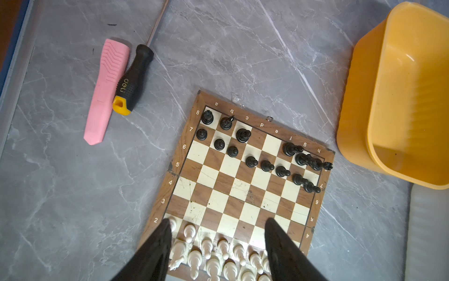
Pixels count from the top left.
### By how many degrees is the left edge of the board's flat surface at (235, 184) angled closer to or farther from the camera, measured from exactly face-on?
13° closer to the camera

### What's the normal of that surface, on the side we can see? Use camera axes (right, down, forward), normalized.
[0.16, -0.06, -0.99]

